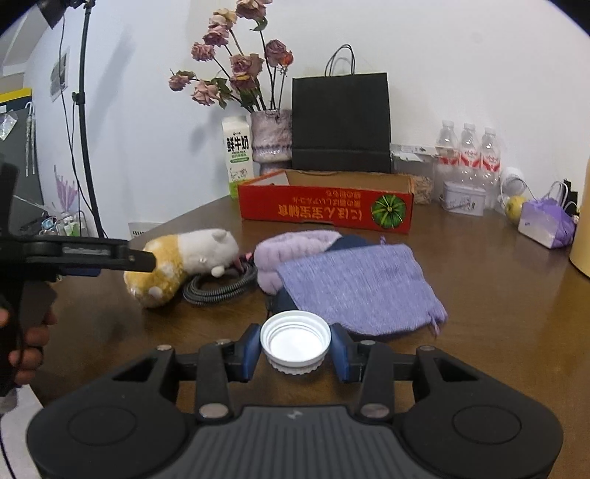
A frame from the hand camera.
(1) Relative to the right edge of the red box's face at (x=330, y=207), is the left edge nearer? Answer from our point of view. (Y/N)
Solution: N
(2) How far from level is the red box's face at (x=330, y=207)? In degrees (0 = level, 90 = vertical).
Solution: 87 degrees
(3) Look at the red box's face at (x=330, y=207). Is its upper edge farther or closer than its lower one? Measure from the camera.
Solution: closer
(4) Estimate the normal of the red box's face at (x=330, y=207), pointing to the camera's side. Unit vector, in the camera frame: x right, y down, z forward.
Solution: [-0.37, 0.39, -0.84]
